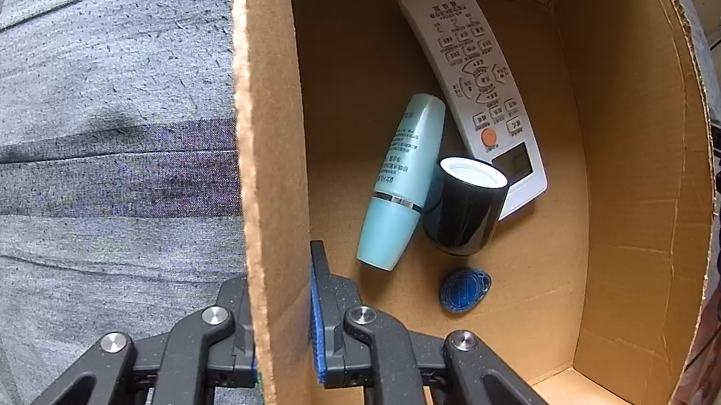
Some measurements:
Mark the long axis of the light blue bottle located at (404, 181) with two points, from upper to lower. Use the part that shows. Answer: (430, 95) and (373, 265)
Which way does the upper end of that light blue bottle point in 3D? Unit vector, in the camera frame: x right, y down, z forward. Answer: (0.35, -0.93, 0.08)
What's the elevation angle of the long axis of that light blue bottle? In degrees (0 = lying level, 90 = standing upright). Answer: 3 degrees
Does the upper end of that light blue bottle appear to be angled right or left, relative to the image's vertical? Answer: right
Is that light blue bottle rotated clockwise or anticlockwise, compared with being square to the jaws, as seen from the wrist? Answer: clockwise
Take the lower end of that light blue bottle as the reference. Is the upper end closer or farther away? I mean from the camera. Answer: farther away
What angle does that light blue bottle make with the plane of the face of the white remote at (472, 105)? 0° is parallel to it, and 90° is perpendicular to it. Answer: 6 degrees
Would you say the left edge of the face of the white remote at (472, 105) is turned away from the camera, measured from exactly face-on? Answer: no
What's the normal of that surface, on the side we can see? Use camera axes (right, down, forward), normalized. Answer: (0.22, 0.11, -0.97)
